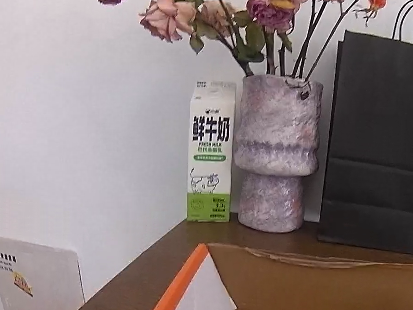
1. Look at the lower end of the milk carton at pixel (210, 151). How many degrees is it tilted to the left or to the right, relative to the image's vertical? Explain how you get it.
Ends: lower (207, 221); upper (216, 81)
Result: Left by 4°.
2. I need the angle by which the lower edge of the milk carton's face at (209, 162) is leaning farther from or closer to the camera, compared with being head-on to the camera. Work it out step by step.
Normal (right, down, forward): (-0.10, 0.10, -0.99)
Result: Farther by 7°.
